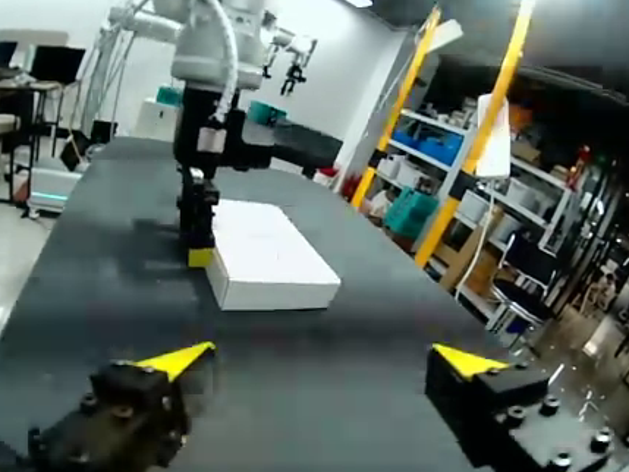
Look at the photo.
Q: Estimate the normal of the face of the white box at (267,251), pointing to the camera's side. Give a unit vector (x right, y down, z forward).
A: [0.37, -0.85, -0.37]
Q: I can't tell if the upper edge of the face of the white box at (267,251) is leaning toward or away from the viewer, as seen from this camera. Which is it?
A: Away
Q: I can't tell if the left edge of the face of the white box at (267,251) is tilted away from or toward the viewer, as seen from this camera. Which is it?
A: Toward
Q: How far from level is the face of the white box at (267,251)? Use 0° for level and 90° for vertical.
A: 1°
